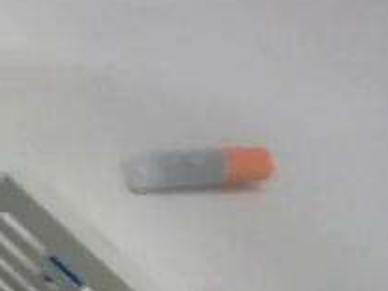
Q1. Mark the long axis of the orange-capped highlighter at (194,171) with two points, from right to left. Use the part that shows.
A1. (272,165) and (122,177)

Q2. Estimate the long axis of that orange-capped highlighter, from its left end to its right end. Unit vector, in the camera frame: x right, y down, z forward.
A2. (0.79, -0.01, 0.61)

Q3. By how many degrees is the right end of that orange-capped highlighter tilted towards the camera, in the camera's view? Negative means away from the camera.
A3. -38

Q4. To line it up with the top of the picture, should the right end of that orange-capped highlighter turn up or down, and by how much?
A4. Turn it down by 5°.

